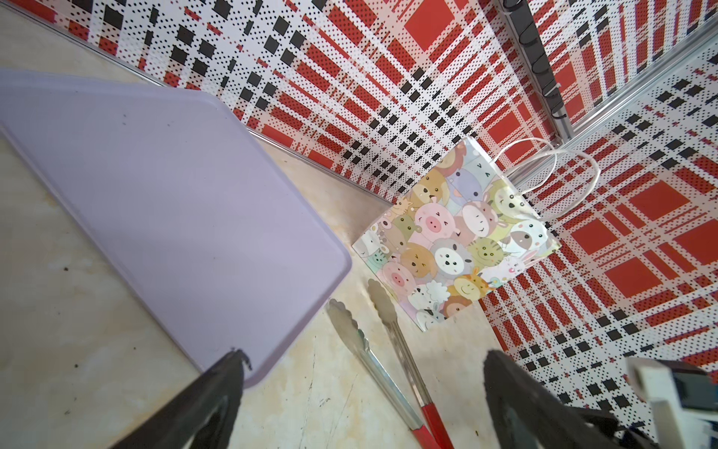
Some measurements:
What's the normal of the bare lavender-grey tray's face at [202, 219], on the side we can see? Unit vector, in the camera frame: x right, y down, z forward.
(0.64, -0.59, -0.50)

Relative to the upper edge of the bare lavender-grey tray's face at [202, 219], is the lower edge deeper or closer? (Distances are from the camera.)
Closer

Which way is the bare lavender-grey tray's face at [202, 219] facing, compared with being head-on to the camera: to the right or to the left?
Right

